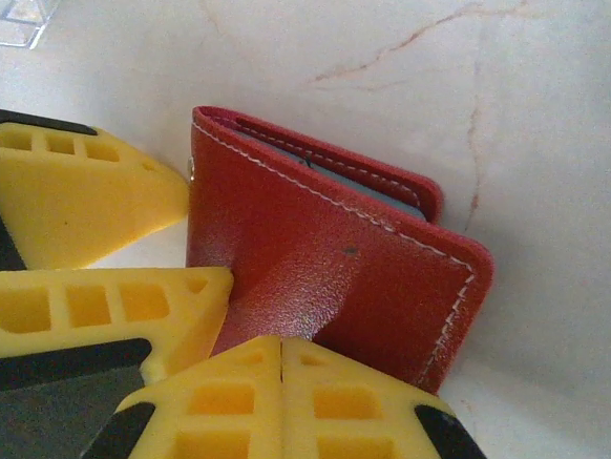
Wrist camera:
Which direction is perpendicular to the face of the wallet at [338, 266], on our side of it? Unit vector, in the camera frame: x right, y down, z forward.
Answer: x=-0.62, y=0.28, z=-0.73
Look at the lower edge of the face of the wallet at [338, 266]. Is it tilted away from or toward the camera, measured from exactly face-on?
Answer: Away from the camera
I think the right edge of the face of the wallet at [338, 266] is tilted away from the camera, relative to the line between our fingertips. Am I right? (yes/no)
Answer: No
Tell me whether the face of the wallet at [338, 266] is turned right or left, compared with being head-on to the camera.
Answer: Left
